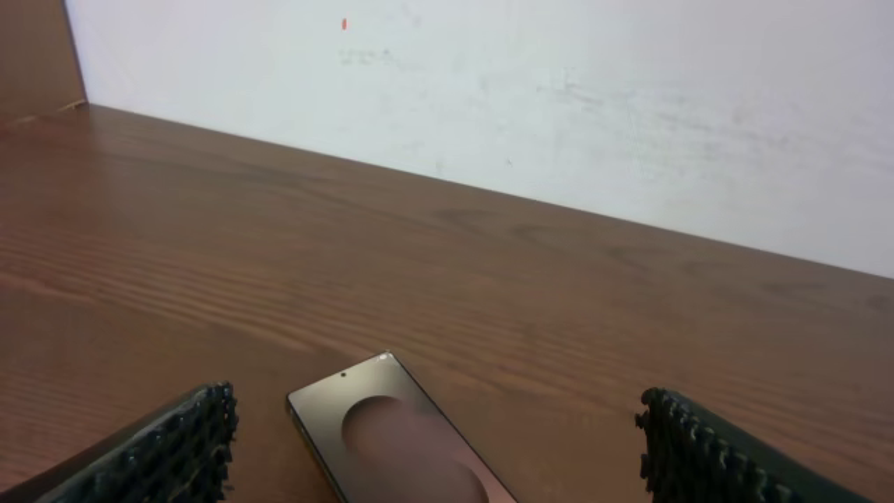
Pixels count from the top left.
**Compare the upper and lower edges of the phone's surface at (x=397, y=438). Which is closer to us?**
Lower

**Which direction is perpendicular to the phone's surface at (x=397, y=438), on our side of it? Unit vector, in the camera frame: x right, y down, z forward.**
(0.14, -0.80, -0.59)

